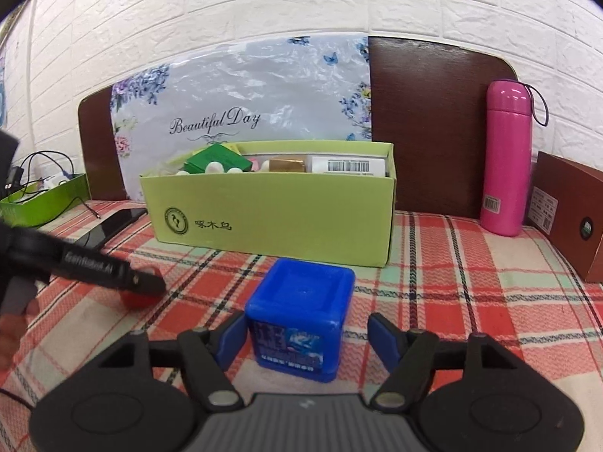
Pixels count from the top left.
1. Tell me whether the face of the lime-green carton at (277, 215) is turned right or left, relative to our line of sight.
Left.
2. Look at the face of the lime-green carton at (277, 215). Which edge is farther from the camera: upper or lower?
Lower.
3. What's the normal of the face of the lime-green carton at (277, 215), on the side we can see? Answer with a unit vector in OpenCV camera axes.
[-0.27, 0.48, -0.83]
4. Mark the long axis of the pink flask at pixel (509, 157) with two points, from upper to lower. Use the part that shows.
(507, 79) and (500, 235)
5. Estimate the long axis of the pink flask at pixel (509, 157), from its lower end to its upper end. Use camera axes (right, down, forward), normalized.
[-0.08, -0.94, -0.32]
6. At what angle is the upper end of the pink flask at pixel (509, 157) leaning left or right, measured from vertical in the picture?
2° right.
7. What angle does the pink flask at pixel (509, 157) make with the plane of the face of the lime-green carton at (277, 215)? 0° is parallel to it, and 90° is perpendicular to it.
10°.
